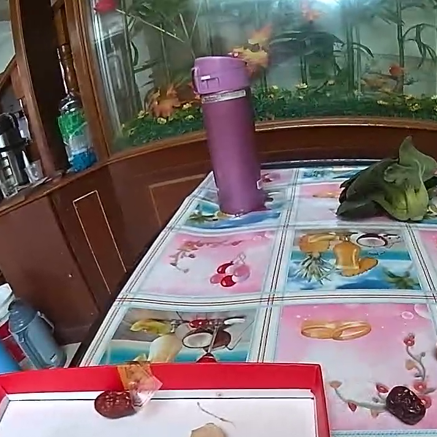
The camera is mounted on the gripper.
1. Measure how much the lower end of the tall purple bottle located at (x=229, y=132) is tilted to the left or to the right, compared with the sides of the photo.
right by 10 degrees
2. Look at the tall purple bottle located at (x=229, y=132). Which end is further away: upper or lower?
lower
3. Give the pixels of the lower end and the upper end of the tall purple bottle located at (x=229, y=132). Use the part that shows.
(x=245, y=213) and (x=215, y=54)
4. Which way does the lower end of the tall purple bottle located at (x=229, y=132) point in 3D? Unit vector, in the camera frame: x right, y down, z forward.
[0.23, 0.89, 0.40]
